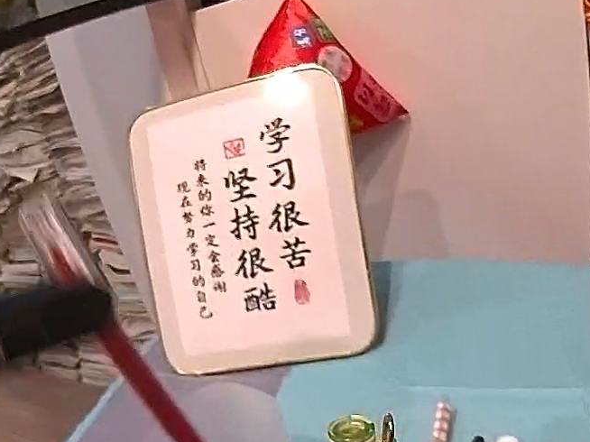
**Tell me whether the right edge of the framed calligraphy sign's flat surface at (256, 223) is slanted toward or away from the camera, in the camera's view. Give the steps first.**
Normal (right, down, forward): [-0.23, -0.01, -0.97]
Result: toward

